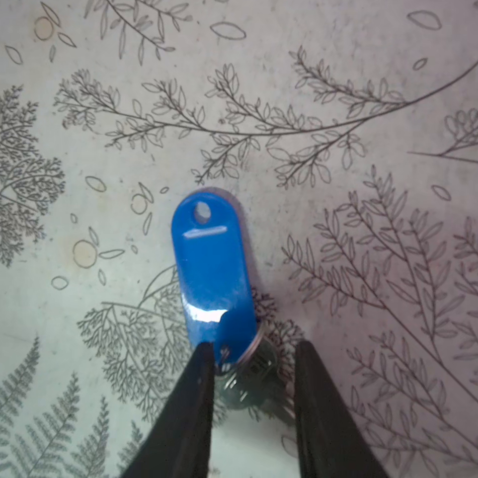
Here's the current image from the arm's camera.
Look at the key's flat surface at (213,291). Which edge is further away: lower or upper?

Lower

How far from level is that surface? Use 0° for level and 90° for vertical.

1°

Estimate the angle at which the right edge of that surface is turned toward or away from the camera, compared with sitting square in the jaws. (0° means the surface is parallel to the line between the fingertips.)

Toward by 11°

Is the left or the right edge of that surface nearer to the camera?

Right

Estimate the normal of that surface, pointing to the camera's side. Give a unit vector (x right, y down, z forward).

[-0.22, 0.20, -0.95]

